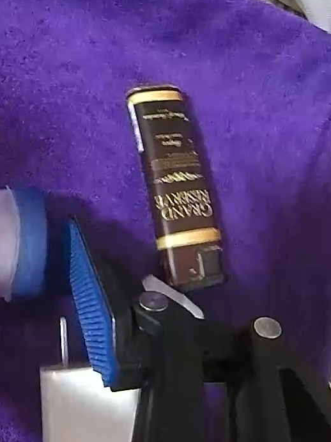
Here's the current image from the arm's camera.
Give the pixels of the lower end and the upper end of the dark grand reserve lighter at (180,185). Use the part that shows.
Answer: (197,290) and (154,82)
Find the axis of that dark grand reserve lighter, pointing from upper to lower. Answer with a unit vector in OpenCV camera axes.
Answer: [0.18, 0.95, -0.25]
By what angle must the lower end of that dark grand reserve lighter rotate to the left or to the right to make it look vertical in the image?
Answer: turn it 12 deg left
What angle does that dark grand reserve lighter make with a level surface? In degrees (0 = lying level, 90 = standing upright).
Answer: 1 deg
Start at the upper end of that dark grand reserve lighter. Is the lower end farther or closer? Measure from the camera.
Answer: closer
